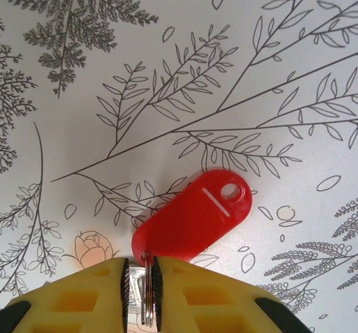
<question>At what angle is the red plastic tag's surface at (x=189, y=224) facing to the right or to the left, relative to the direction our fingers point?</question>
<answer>to the left by 9°</answer>
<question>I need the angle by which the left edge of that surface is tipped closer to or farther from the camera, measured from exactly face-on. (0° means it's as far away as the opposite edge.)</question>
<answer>closer to the camera by 1°</answer>
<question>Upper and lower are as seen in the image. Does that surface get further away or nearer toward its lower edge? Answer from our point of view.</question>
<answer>further away</answer>
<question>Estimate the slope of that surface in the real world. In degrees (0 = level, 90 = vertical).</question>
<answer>1°</answer>
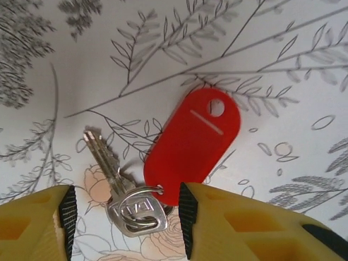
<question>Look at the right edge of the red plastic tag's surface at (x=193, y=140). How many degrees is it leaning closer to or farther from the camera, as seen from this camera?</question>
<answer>0°</answer>
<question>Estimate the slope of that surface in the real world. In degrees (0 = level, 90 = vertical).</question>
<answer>9°</answer>
